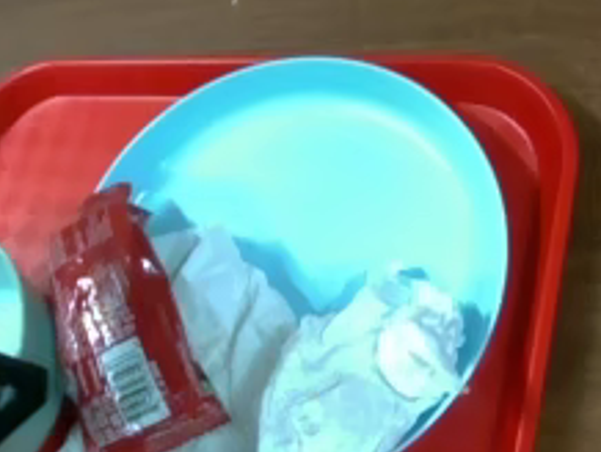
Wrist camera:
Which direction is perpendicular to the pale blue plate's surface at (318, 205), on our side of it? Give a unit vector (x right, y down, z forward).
x=-0.36, y=-0.37, z=-0.86
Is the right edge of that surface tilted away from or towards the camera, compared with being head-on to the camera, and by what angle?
22° towards the camera
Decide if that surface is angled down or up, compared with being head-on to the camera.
up
